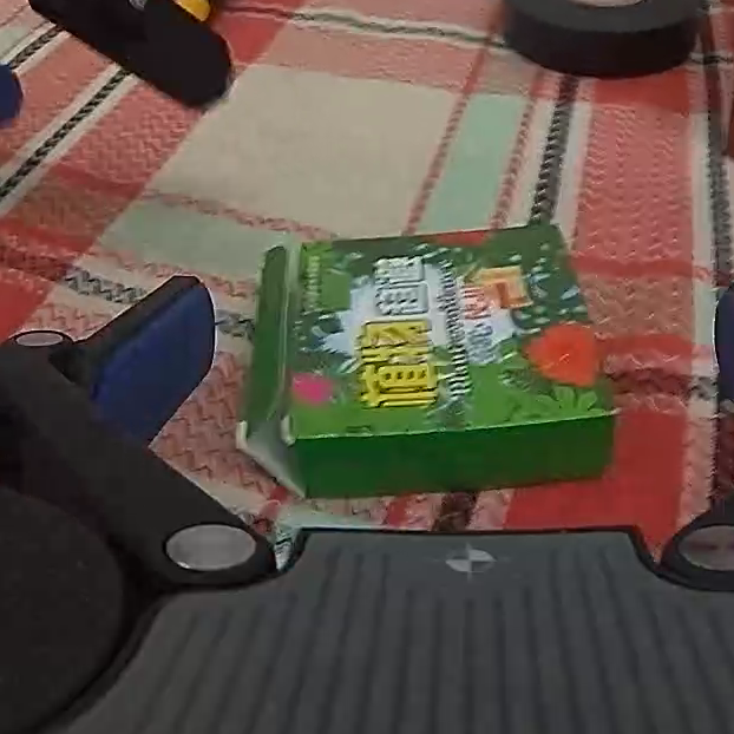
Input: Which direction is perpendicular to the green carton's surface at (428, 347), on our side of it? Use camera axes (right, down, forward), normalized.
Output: (-0.07, -0.68, -0.73)
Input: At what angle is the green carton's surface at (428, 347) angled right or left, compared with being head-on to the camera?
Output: left by 2 degrees
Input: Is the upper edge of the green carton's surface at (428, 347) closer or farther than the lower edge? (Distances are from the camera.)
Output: farther
